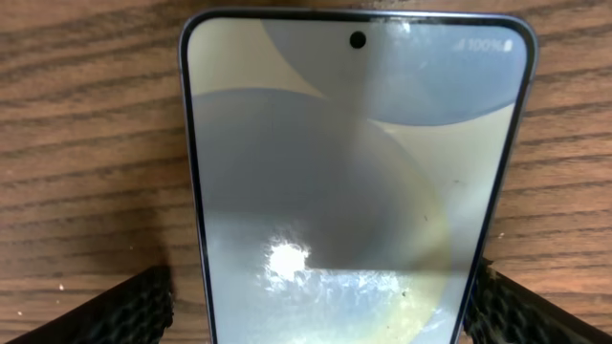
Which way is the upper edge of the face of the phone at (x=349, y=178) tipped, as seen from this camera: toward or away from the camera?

Toward the camera

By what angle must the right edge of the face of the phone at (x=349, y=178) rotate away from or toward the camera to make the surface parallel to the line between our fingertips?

Turn it away from the camera by 1 degree

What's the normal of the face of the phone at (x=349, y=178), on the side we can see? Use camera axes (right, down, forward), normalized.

x=-0.02, y=0.36, z=-0.93

